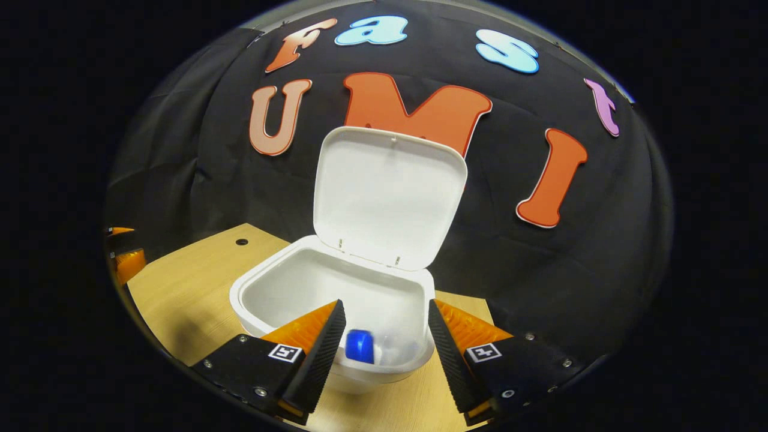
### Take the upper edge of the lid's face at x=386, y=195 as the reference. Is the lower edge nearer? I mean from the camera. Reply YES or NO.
NO

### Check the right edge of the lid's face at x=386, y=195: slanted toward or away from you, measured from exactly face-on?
toward me

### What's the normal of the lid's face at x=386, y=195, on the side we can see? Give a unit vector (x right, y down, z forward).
[-0.26, 0.30, -0.92]

